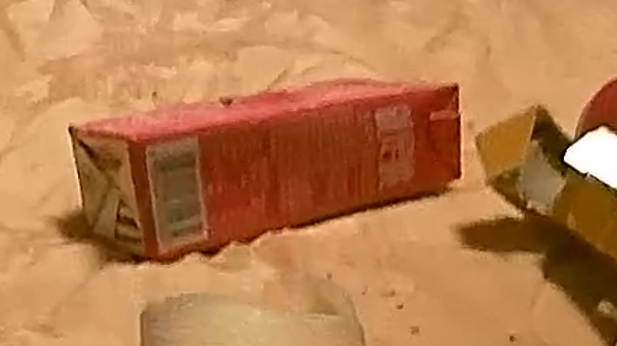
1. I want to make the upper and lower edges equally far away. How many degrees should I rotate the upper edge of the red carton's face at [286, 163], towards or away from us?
Turn it away from us by 8 degrees
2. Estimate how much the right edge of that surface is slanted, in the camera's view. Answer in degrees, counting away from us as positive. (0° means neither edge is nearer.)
30
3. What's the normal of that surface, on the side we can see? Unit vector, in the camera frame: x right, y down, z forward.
[0.53, 0.12, -0.84]
